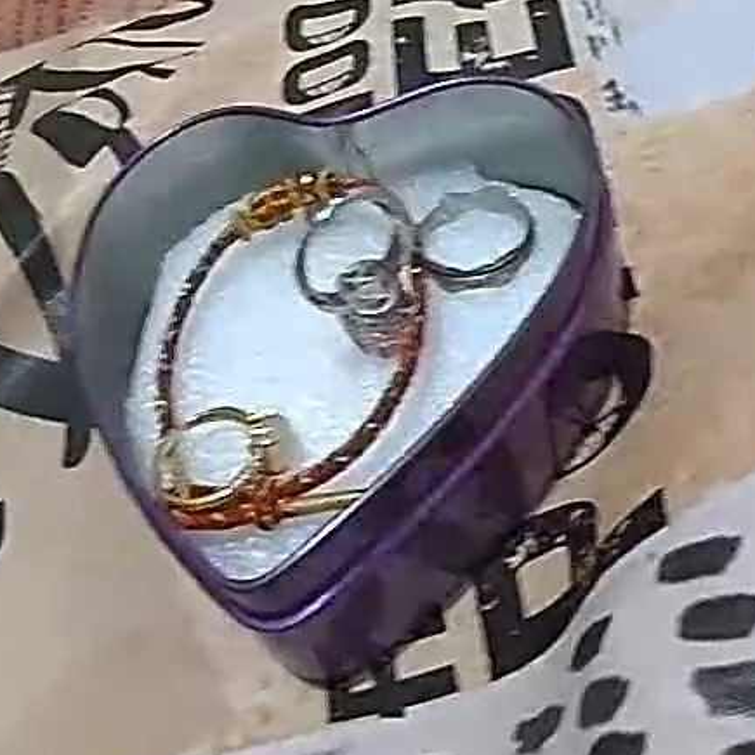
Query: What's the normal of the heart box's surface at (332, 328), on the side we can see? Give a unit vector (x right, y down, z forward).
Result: [-0.33, -0.52, -0.79]
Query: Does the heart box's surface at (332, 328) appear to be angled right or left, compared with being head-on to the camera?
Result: Left.
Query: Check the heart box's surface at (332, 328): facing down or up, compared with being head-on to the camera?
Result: Up.
